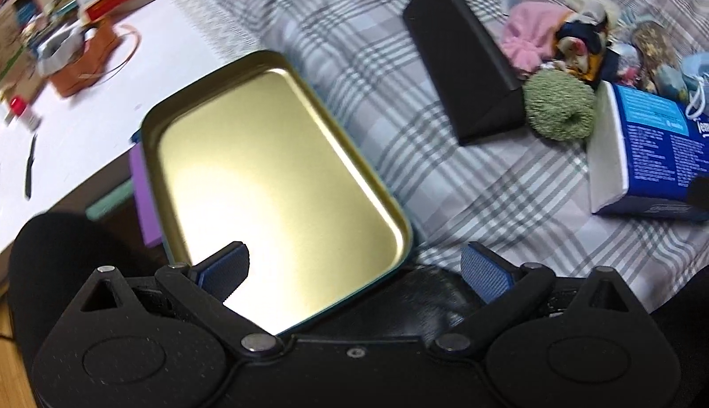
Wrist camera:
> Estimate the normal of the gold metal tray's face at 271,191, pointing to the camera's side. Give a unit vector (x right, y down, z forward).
[-0.03, -0.36, -0.93]
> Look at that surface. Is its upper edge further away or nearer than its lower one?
Further away
